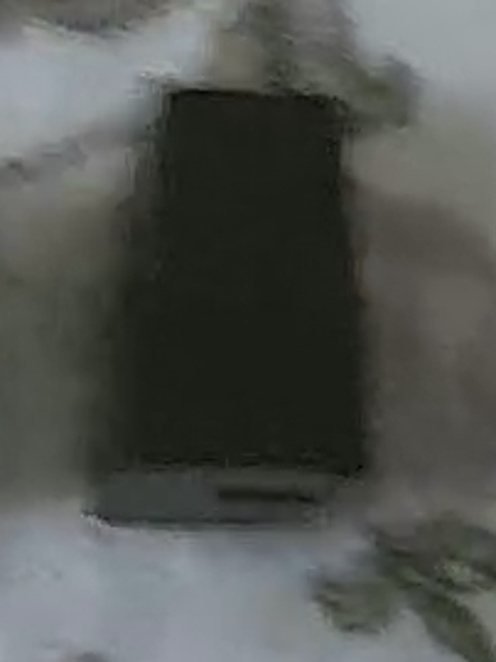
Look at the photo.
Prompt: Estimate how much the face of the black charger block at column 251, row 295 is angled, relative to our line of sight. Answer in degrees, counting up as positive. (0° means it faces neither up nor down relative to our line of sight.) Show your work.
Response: Normal (right, down, forward): (0.21, -0.31, -0.93)
Result: 20

